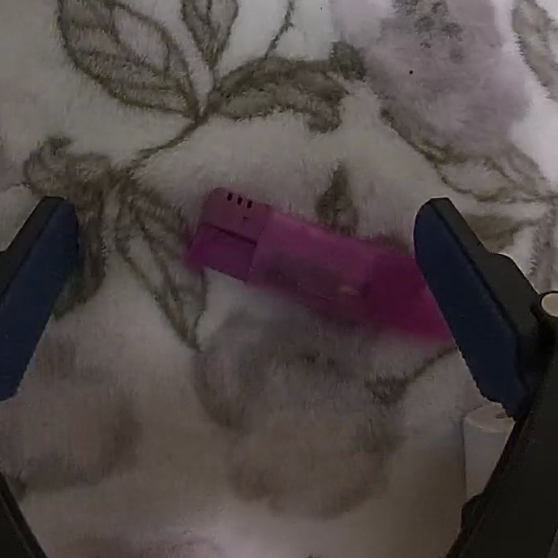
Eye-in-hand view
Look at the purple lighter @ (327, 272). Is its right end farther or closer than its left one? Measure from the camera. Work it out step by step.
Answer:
Ends: right (458, 321); left (198, 215)
Axis, left to right (right, down, forward): [0.90, 0.39, 0.21]
Result: farther
